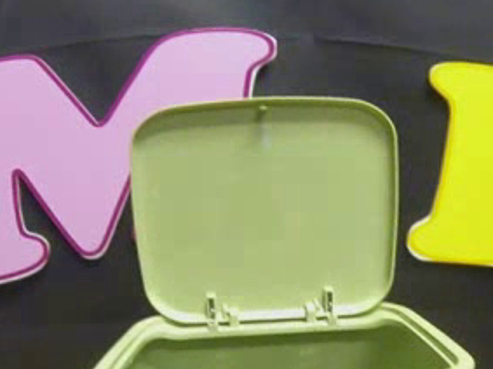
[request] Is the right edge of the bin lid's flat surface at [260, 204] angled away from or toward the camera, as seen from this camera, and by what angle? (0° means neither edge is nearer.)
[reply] Away by 3 degrees
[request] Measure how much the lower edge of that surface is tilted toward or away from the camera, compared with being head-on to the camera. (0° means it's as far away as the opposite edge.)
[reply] Away by 3 degrees
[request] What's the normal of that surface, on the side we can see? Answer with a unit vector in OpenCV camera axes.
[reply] [0.03, 0.00, -1.00]
